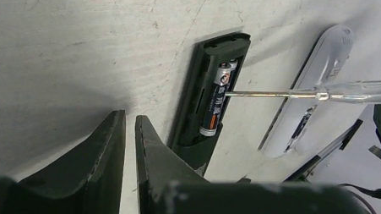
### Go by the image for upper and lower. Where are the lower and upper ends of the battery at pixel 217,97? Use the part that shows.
205,136 and 229,58

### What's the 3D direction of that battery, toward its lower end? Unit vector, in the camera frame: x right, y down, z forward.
[-0.22, 0.83, 0.51]

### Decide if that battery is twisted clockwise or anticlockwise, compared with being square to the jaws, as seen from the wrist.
Clockwise.

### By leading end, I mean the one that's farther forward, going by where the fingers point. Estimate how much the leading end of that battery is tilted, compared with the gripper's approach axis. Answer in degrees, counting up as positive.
68

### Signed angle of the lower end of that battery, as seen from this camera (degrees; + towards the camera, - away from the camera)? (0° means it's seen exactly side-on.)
-29

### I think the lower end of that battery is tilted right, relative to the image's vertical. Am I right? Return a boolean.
False

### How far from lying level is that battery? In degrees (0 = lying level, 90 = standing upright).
5°.

